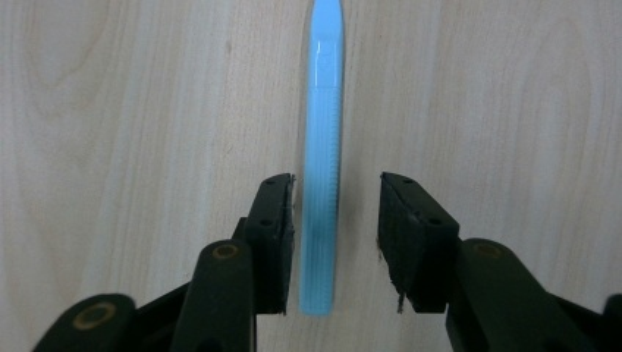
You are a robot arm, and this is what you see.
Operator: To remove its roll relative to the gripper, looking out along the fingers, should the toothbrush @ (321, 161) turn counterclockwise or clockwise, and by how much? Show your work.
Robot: Ends: upper (327, 0); lower (314, 314)
Axis, lower to upper (right, down, forward): (0.04, -1.00, -0.03)
Fingers: (0.00, -0.30, 0.95)
Result: turn it 2 degrees CCW
